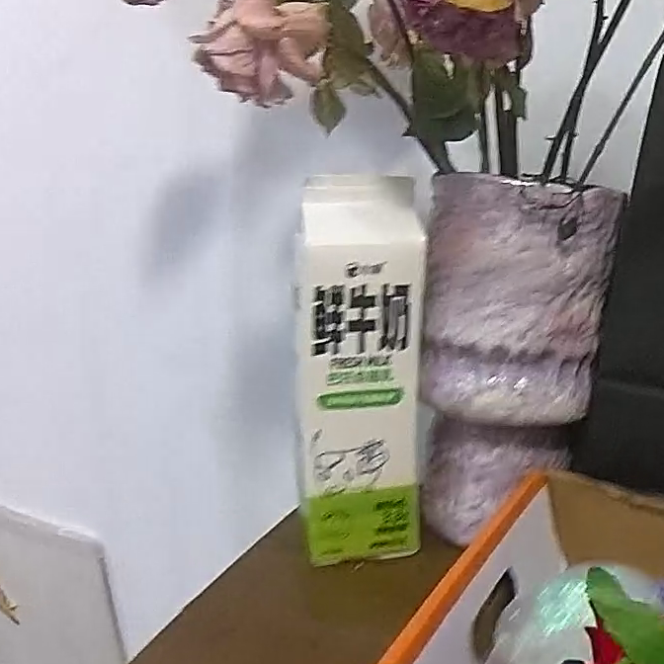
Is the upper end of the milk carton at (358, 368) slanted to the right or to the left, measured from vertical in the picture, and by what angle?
To the left by 1°.

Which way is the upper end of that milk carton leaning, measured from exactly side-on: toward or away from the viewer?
Toward the viewer.

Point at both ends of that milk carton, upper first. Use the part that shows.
(364, 175) and (367, 562)

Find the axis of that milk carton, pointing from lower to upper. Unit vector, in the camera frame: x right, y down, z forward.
x=-0.03, y=-0.98, z=-0.18

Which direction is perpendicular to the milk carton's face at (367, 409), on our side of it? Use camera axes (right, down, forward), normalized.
x=0.12, y=0.19, z=-0.97

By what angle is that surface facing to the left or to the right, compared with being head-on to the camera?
To the right by 10°.

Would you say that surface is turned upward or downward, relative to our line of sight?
Downward.

